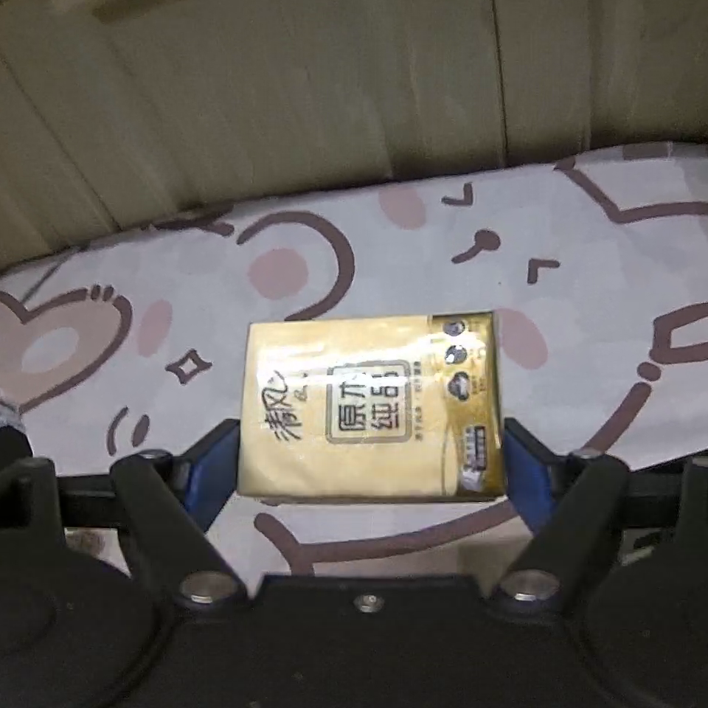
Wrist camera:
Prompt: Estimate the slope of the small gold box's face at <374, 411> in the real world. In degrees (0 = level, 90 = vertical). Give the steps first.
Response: Normal (right, down, forward): x=-0.15, y=-0.36, z=-0.92
Up: x=-0.24, y=-0.49, z=-0.84
Result: 10 deg

